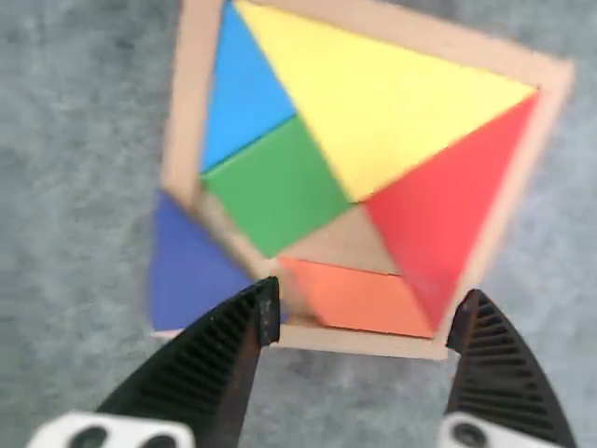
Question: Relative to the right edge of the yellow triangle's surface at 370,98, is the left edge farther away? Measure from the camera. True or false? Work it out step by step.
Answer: Normal (right, down, forward): [0.19, 0.38, -0.91]
Result: false

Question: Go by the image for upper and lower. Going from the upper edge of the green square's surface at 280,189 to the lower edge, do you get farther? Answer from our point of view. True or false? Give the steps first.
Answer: Normal (right, down, forward): [0.20, 0.36, -0.91]
Result: true

